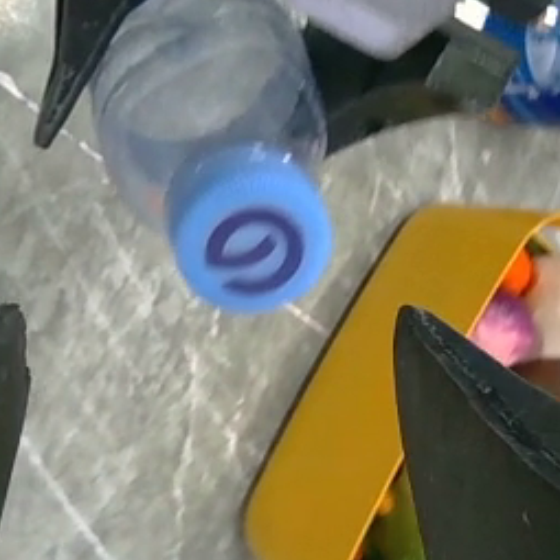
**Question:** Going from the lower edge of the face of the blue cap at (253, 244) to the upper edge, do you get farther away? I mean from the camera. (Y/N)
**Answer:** N

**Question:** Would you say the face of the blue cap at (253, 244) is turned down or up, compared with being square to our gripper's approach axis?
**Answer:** up

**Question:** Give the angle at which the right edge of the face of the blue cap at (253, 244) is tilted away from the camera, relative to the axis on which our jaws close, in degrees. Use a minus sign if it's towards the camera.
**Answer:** 7

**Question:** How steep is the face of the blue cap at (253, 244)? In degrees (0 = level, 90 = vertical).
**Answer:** 28°

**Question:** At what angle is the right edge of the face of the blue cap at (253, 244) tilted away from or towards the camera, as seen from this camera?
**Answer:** away by 8°

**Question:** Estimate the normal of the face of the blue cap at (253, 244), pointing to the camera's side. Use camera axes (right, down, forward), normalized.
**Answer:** [0.15, 0.47, -0.87]

